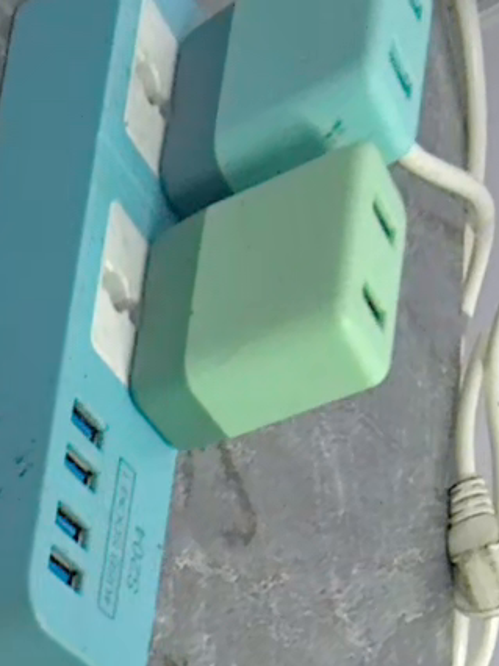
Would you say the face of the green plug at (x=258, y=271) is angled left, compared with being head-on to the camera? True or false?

True.

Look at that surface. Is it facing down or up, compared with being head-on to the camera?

Up.

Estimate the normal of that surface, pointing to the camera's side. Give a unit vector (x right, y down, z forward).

(-0.44, -0.55, -0.71)

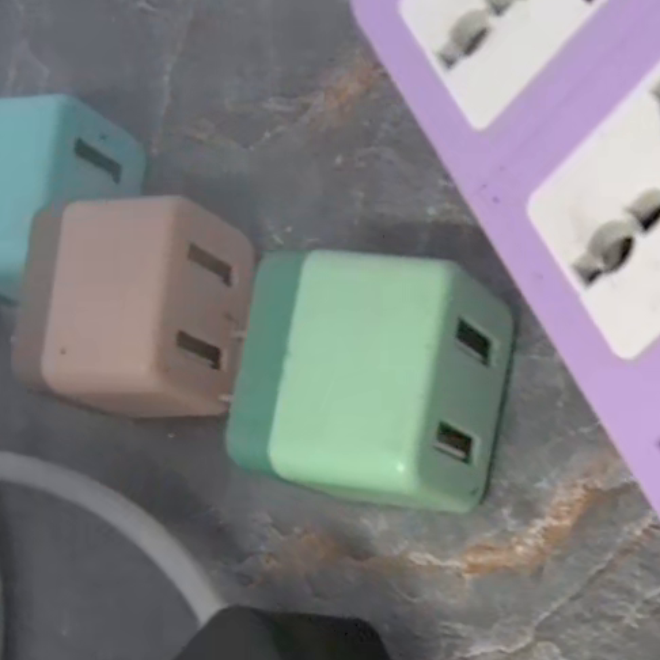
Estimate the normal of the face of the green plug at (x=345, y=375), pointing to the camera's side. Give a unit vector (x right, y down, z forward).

(-0.63, -0.32, -0.71)

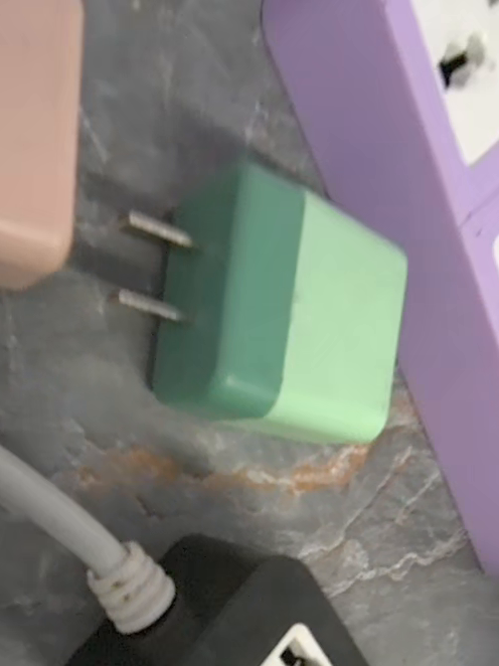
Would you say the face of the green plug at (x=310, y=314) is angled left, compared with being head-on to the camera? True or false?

False.

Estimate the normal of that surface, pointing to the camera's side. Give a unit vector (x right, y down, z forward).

(0.61, -0.12, -0.78)

